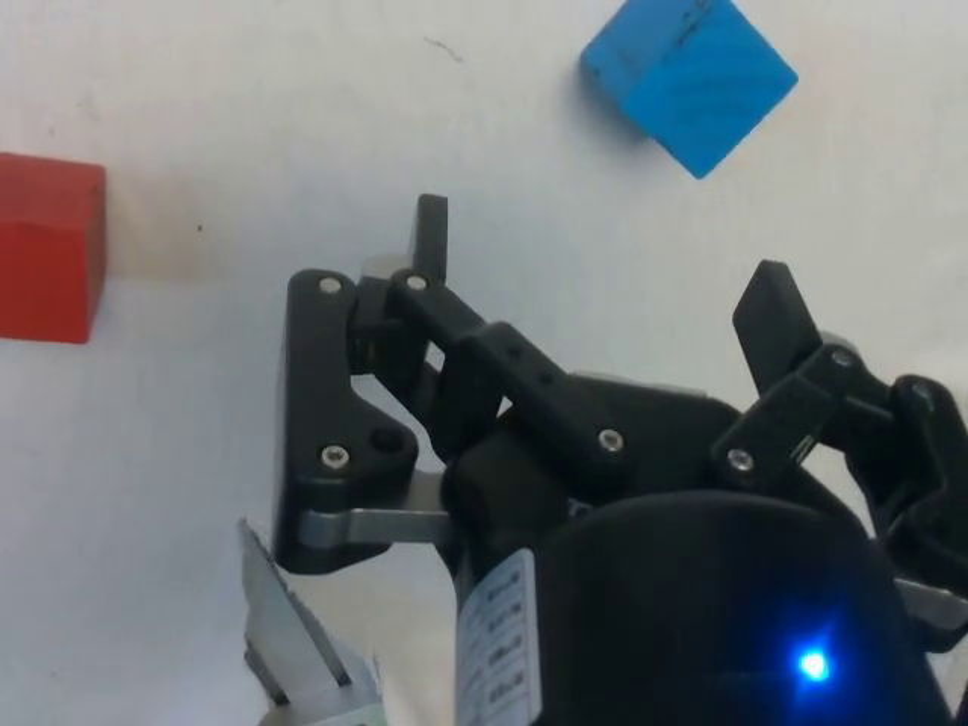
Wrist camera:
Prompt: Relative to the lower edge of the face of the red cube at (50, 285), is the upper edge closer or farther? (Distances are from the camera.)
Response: Closer.

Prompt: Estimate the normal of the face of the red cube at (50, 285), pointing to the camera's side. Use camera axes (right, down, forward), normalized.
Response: [0.20, 0.60, -0.78]

